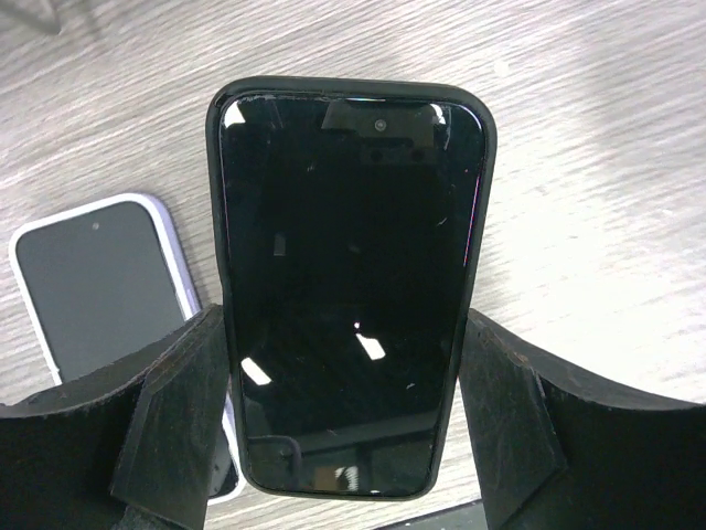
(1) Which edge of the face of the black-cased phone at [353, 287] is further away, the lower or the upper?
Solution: Lower
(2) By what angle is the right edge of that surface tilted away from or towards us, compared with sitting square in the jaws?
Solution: 1° towards
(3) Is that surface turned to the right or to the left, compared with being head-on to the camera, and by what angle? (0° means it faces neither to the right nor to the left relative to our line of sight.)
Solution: 1° left
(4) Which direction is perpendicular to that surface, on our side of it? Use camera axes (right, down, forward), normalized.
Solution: (-0.01, 0.38, -0.93)
